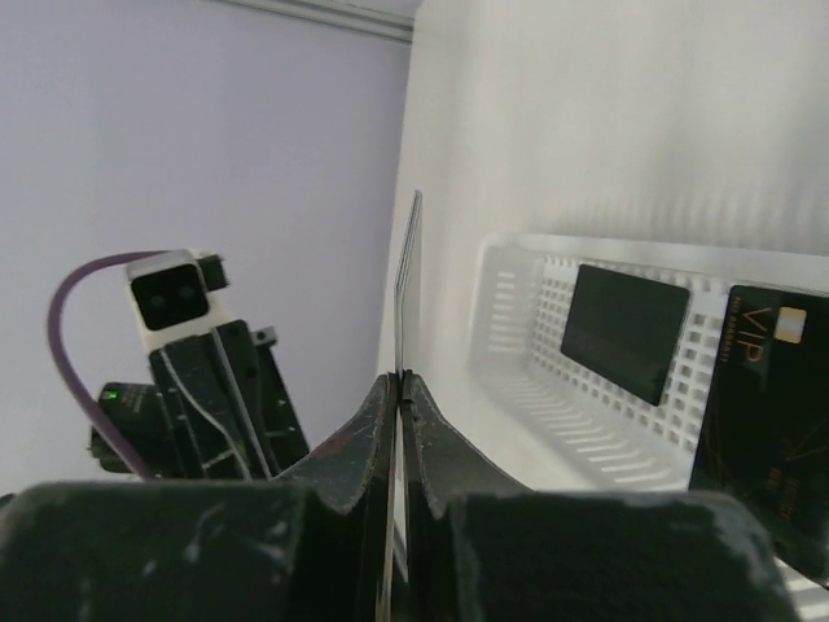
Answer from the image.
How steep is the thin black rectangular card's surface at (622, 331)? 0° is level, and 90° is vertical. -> 1 deg
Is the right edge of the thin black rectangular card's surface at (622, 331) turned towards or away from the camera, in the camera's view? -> towards
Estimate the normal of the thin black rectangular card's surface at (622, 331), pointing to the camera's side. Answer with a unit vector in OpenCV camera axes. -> x=-0.96, y=-0.10, z=-0.27
